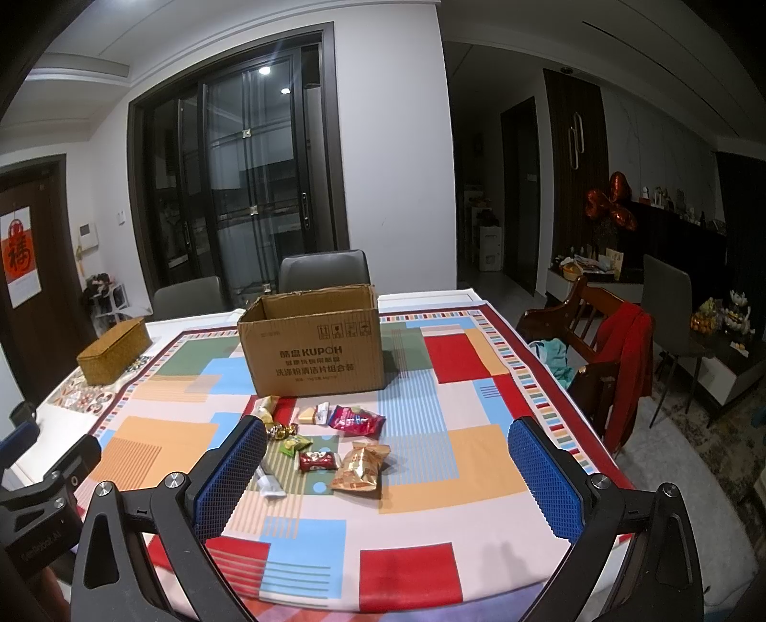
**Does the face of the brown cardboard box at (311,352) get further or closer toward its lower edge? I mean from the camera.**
further

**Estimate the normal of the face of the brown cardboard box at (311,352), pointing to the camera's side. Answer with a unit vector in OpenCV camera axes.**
[0.06, 0.36, -0.93]

